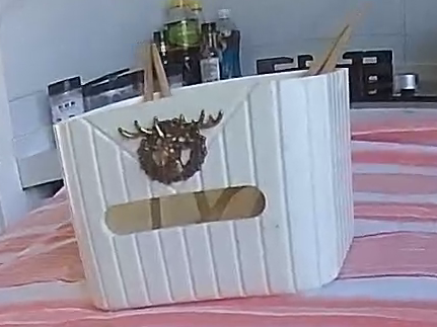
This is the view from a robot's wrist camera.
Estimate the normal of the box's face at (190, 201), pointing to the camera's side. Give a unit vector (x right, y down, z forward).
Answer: (-0.30, 0.21, -0.93)
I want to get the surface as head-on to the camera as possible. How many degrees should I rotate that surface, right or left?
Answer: Turn it 20° right
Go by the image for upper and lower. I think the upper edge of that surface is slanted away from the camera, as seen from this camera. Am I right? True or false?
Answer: False
